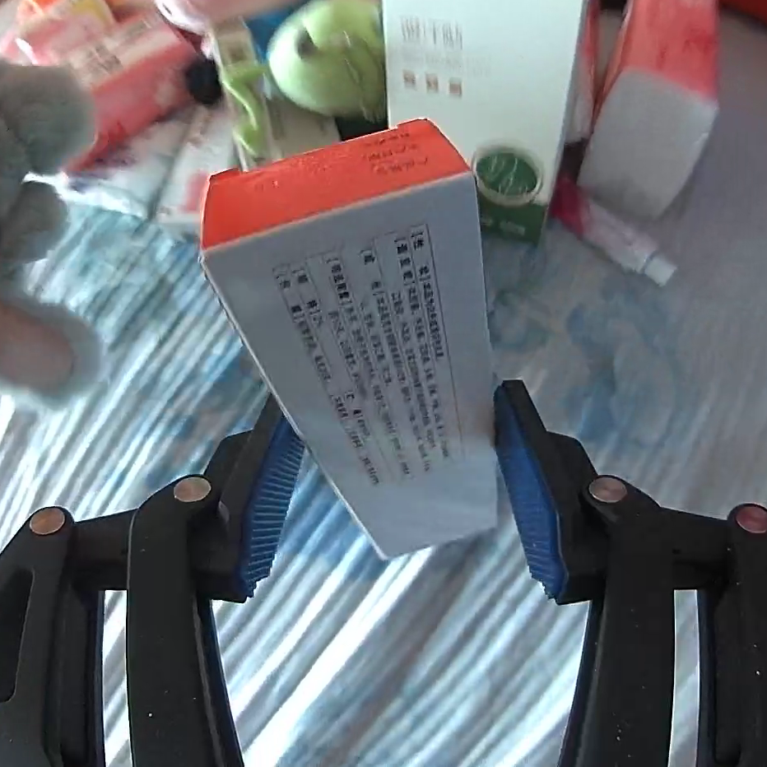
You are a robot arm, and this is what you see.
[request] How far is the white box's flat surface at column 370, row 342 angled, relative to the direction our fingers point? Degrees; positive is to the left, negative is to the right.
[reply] -15
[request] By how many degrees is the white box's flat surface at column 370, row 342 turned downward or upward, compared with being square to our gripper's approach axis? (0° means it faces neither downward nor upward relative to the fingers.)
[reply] Down by 20°.
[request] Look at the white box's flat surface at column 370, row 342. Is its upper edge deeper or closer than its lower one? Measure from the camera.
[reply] Closer.
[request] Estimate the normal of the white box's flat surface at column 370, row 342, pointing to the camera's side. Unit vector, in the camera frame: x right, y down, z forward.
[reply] x=0.22, y=0.73, z=-0.65
